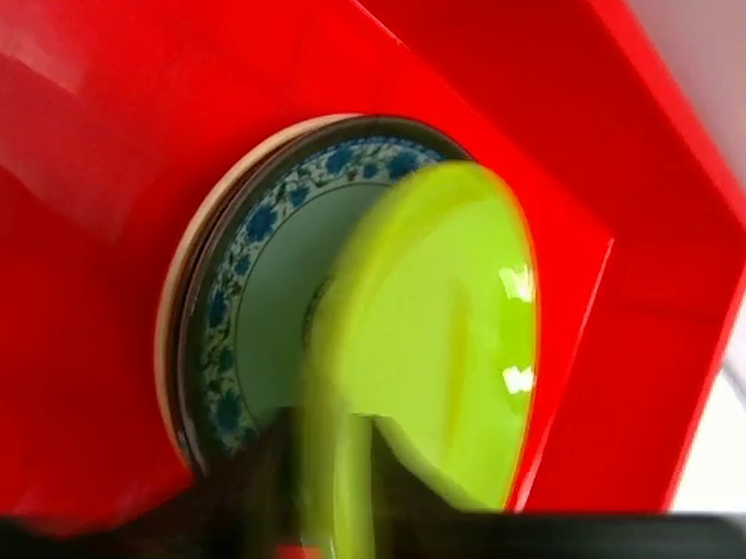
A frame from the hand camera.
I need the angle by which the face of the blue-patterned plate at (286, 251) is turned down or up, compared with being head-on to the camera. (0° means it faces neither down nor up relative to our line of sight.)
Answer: Down by 4°.
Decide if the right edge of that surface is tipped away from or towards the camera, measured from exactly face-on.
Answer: Away from the camera.
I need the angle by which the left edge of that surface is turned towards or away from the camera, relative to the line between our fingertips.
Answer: Towards the camera by 39°.
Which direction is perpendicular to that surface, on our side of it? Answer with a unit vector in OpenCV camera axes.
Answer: (0.65, 0.10, -0.75)
